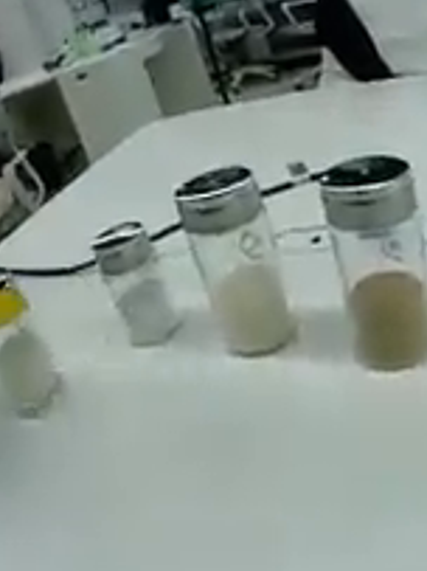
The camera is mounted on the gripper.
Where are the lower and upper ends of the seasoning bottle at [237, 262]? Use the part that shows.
[266, 353] and [206, 172]
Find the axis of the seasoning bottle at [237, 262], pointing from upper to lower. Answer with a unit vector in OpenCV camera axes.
(0.31, 0.84, 0.45)
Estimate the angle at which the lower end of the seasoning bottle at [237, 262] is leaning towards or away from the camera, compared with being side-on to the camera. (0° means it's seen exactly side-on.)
away from the camera by 26°
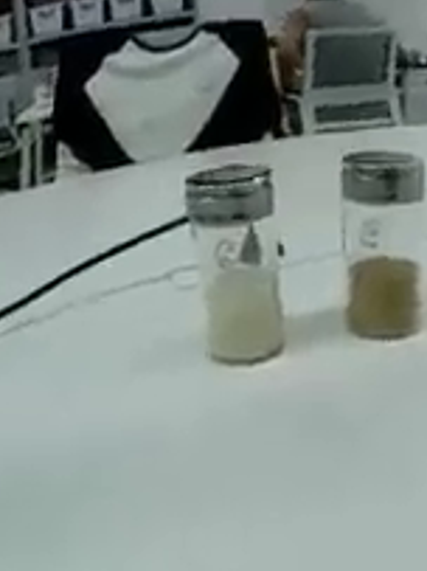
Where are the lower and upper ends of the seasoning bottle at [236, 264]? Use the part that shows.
[249, 362] and [224, 166]
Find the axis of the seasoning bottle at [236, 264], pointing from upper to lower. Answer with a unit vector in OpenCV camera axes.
(0.14, 0.90, 0.41)
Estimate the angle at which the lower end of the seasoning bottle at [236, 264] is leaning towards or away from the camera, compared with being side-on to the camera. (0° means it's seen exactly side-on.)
away from the camera by 23°
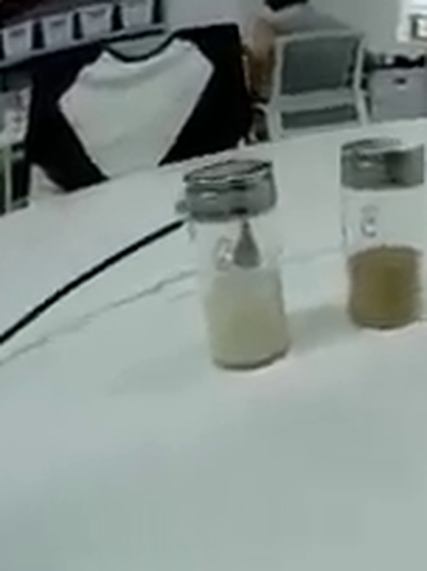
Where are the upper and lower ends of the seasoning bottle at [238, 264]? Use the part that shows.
[228, 160] and [252, 367]
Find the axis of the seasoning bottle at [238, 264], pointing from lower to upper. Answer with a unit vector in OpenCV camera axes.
(-0.15, -0.91, -0.38)
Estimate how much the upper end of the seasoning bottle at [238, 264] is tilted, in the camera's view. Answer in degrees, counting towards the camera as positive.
21
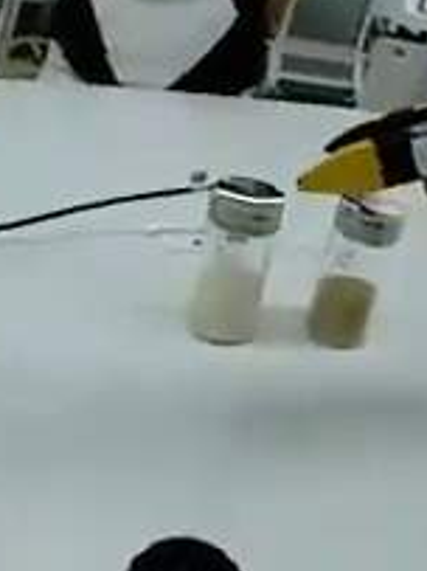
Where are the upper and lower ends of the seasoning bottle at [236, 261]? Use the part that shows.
[252, 178] and [219, 344]
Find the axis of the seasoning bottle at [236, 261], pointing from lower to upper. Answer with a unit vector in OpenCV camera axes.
(0.15, -0.84, -0.51)
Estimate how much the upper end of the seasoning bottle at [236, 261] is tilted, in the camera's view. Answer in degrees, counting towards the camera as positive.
29
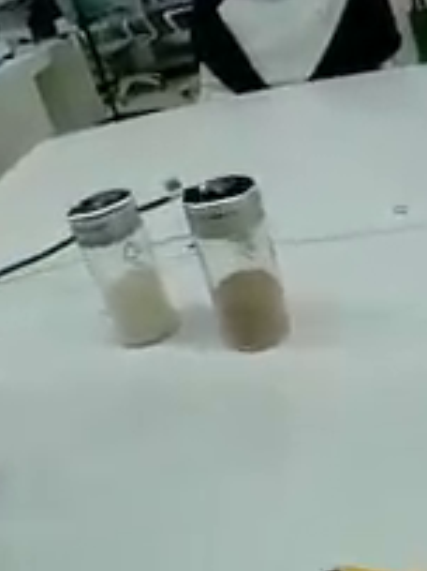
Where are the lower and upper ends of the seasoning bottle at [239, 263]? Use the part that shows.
[265, 348] and [211, 179]
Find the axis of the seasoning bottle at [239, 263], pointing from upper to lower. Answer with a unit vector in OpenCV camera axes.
(0.29, 0.84, 0.47)
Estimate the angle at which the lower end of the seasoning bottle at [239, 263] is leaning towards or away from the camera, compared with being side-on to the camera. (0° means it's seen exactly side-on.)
away from the camera by 27°
